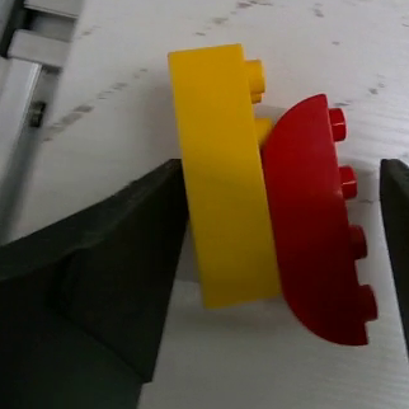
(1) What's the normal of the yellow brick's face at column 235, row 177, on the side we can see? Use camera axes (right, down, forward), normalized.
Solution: (-0.12, -0.04, -0.99)
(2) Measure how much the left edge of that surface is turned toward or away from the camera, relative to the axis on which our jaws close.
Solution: 4 degrees toward
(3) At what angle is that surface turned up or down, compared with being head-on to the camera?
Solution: 5 degrees up
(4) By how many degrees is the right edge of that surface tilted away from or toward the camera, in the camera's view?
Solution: 4 degrees toward
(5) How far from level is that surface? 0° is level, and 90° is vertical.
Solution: 4 degrees
